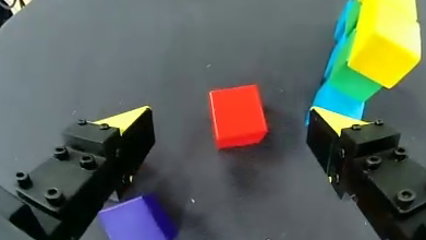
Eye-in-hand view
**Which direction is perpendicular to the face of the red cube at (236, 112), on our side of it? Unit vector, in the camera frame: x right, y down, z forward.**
x=-0.05, y=-0.28, z=-0.96

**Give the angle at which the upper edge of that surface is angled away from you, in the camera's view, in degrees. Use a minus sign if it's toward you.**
18

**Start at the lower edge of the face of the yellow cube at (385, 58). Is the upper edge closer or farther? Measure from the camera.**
closer

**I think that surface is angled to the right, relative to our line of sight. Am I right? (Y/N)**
N

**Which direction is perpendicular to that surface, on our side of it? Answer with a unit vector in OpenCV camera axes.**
x=-0.61, y=0.75, z=-0.25

